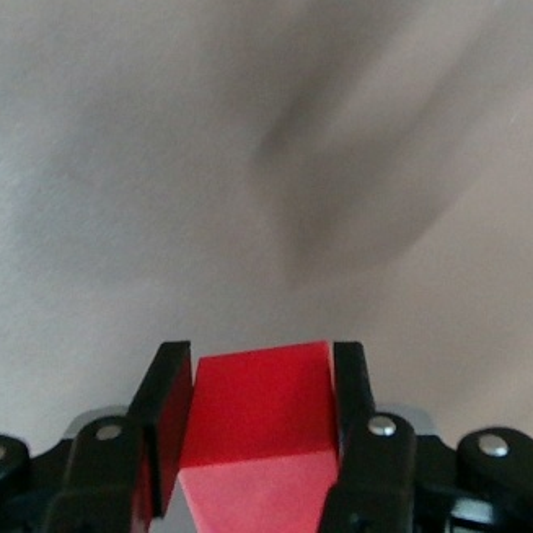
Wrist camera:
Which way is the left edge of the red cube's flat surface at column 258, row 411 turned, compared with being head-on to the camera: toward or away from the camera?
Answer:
Away from the camera
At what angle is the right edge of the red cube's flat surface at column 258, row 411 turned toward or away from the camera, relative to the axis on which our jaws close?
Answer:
Toward the camera by 7 degrees
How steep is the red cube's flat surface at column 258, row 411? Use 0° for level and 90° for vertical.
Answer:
86 degrees
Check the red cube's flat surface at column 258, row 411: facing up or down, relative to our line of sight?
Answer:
Up
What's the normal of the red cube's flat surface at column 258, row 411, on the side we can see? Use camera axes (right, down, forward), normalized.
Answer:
(-0.16, -0.81, -0.57)
